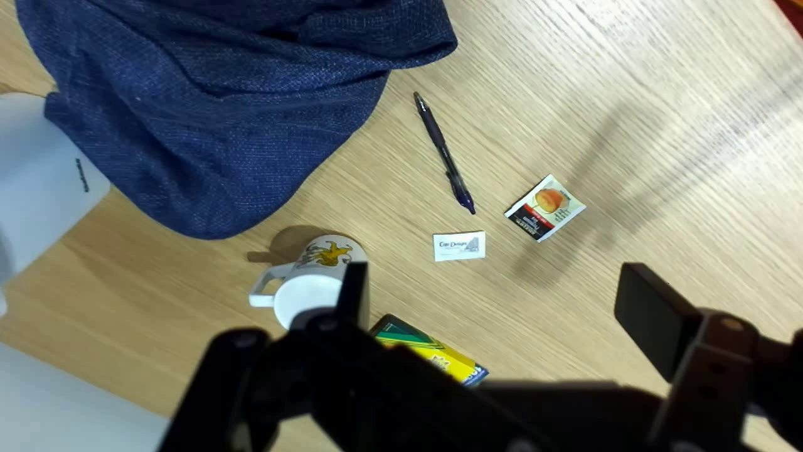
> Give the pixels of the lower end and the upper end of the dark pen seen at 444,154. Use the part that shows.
471,215 and 416,91
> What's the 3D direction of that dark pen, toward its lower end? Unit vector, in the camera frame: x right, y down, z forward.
x=0.42, y=0.79, z=0.45
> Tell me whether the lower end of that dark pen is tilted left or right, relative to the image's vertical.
Right
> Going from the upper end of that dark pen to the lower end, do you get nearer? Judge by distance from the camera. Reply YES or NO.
NO
